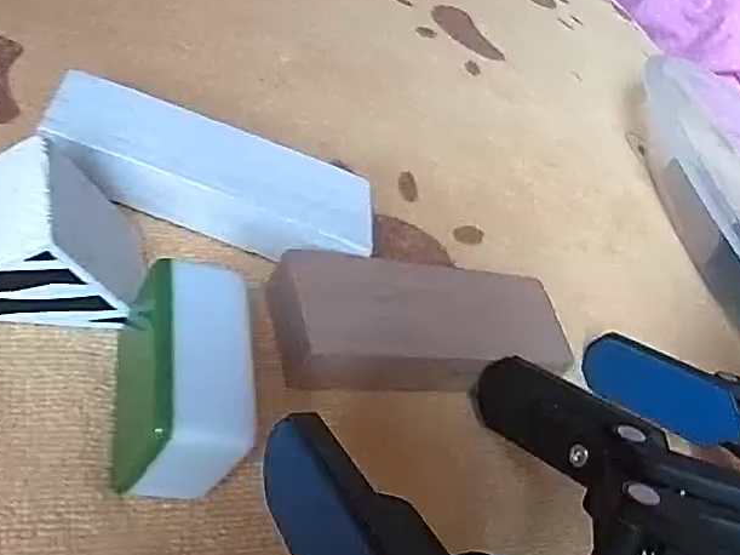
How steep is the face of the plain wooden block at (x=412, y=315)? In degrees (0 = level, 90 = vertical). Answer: 1 degree
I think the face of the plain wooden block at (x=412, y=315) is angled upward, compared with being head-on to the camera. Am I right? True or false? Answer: true
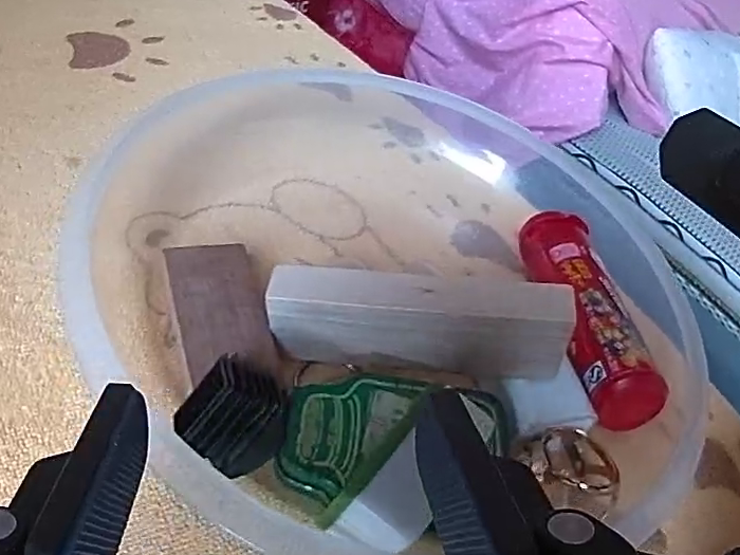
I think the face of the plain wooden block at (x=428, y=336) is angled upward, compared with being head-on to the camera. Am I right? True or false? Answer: false
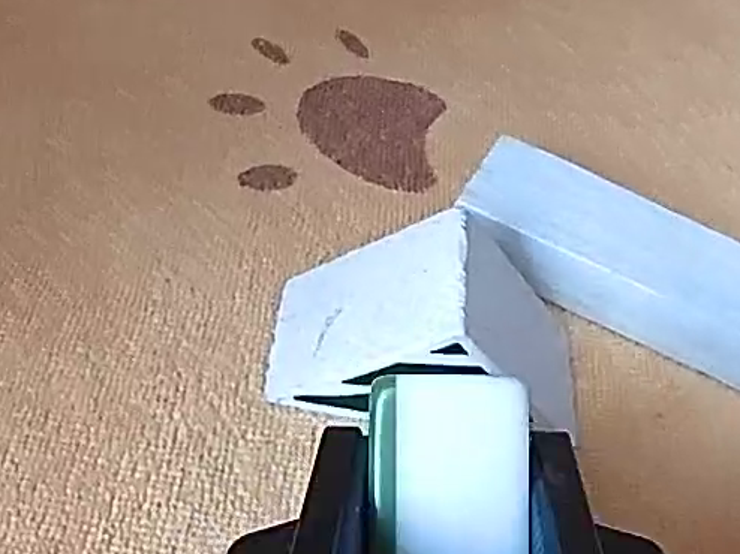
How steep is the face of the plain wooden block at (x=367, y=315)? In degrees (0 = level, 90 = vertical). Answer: 45 degrees
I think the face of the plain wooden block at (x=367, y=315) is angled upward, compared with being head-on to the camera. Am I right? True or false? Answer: true
